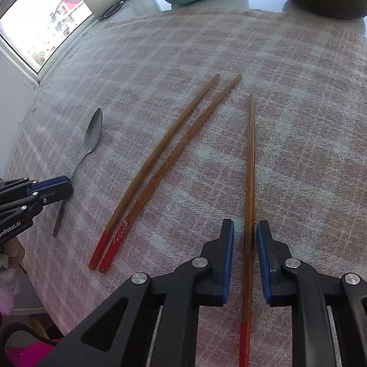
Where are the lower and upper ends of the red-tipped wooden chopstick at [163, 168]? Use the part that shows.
[100, 272] and [242, 74]
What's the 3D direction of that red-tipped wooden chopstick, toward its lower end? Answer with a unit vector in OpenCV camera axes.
(-0.59, 0.81, 0.03)
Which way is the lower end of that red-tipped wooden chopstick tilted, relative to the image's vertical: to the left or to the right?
To the left
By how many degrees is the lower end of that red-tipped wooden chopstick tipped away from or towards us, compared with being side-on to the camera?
Away from us by 2 degrees
